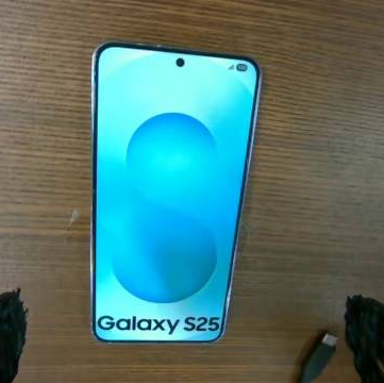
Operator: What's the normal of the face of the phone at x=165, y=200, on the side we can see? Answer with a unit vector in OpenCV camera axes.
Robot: (0.11, 0.30, -0.95)
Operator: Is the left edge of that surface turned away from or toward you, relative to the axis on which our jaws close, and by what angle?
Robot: Toward me by 6°.
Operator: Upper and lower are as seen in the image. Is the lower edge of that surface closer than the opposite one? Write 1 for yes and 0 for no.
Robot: 0
